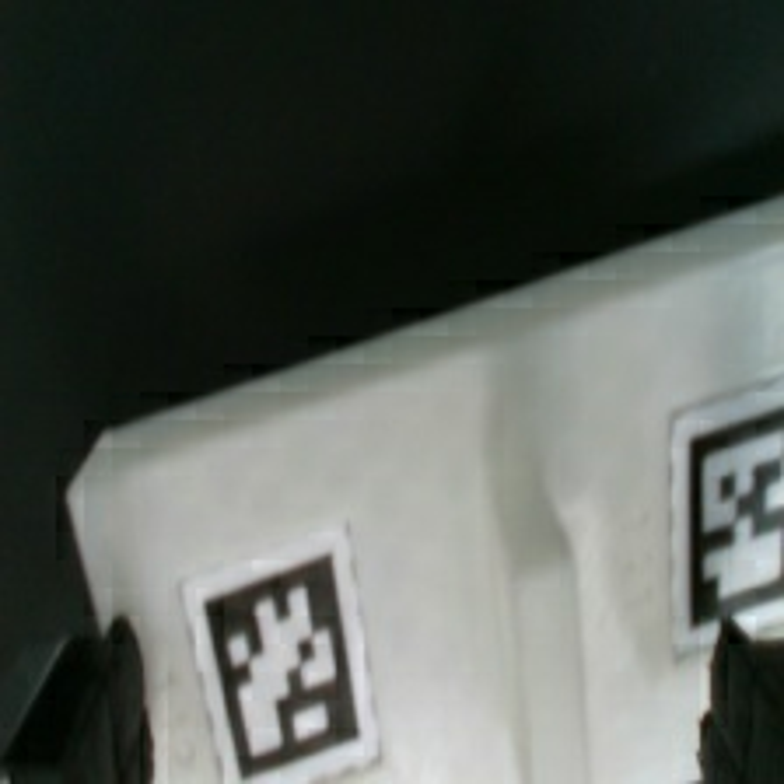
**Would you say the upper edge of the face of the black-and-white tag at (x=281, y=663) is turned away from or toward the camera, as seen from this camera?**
Toward the camera.

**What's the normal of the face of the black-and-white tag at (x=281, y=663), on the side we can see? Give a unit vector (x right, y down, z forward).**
x=0.06, y=0.34, z=-0.94

